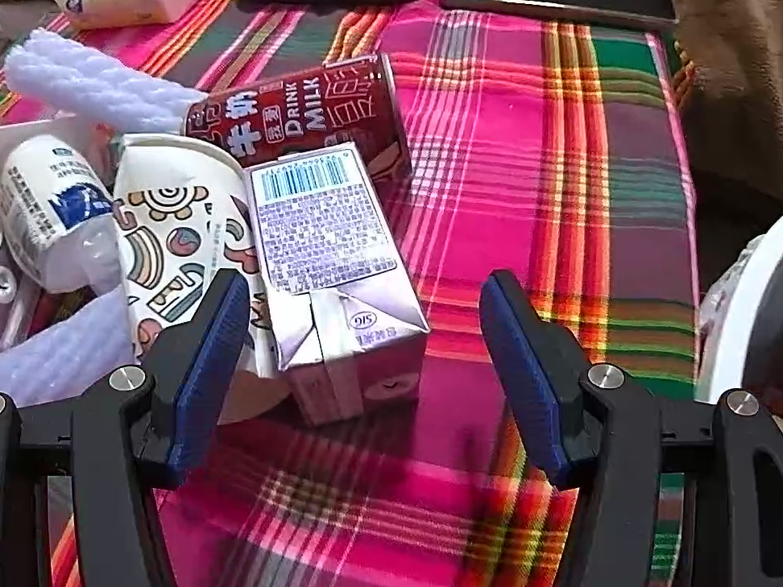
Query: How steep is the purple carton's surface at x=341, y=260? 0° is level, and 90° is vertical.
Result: 5°.
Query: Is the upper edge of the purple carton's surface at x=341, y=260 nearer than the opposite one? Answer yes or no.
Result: No.
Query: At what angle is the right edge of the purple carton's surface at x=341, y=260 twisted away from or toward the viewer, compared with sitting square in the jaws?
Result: 5° toward.
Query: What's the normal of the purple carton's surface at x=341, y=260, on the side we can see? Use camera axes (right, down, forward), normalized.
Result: x=-0.02, y=-0.49, z=-0.87
